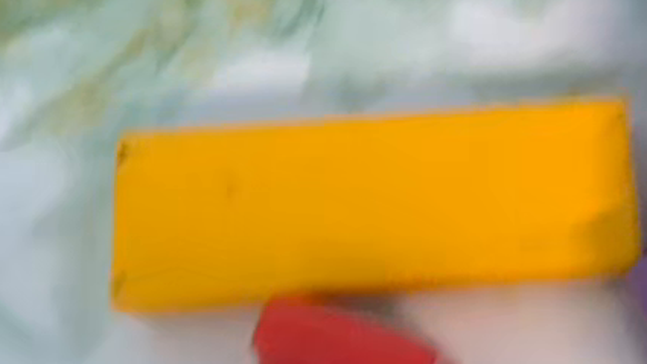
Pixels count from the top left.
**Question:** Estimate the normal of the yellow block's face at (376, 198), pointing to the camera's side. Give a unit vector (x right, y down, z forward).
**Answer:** [-0.23, -0.22, -0.95]

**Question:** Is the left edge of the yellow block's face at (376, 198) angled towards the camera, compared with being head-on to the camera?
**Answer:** no

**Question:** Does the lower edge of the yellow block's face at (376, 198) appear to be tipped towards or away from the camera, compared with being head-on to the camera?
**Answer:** towards

